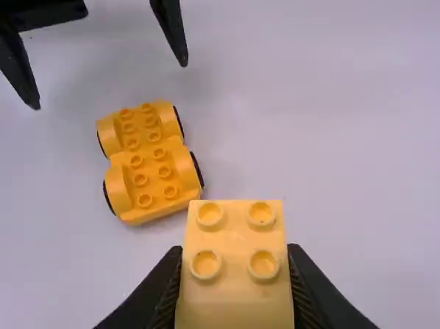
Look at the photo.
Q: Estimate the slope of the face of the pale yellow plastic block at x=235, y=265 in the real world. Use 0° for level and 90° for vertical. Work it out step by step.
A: Normal (right, down, forward): [-0.02, -0.61, -0.79]
Up: [-0.07, -0.55, -0.83]
Result: 5 degrees
